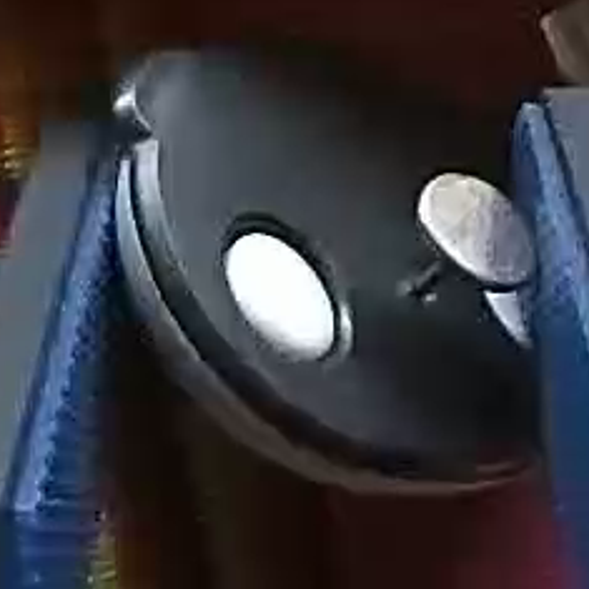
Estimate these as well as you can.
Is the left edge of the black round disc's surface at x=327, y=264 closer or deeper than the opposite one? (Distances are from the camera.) Closer.
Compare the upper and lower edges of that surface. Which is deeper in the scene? Upper.
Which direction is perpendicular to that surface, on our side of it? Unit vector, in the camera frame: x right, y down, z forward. x=0.41, y=-0.43, z=-0.80
